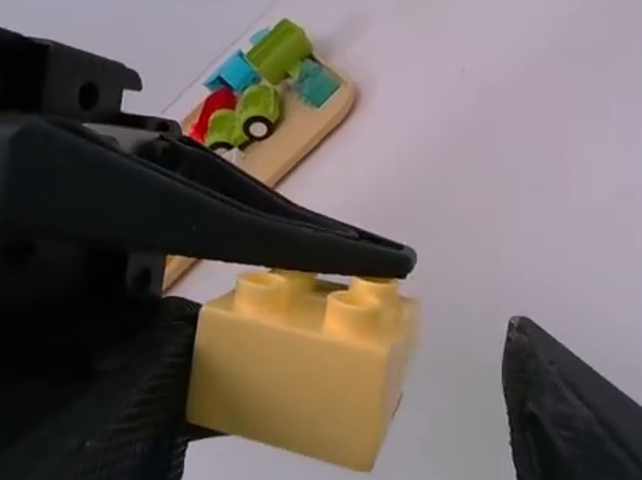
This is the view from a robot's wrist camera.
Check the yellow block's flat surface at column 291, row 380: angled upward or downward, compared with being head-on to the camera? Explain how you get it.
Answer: Normal (right, down, forward): x=-0.16, y=0.14, z=-0.98
Result: downward
